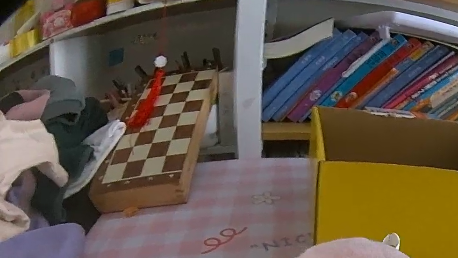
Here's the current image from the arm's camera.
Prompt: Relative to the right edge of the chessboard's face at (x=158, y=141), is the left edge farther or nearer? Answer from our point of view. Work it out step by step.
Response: Normal (right, down, forward): (-0.13, -0.76, -0.64)
Result: Farther.

